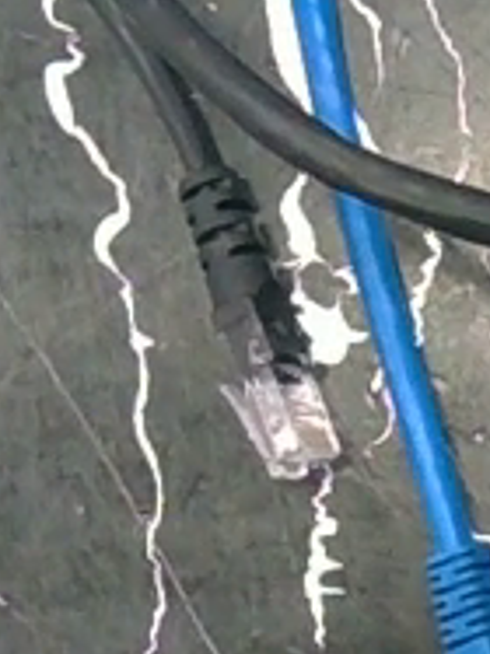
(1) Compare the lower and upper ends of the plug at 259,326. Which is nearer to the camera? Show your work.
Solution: Ends: upper 207,170; lower 309,475
Axis, lower to upper (right, down, forward): [-0.29, -0.92, 0.27]
Result: lower
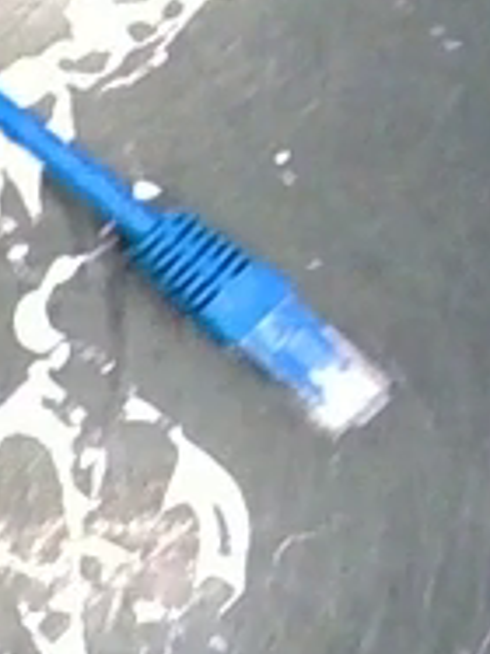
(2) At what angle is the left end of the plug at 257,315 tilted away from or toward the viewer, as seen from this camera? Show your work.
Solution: Ends: left 145,225; right 376,412
Axis, right to left (right, down, forward): [-0.73, -0.67, -0.16]
Result: 9° toward
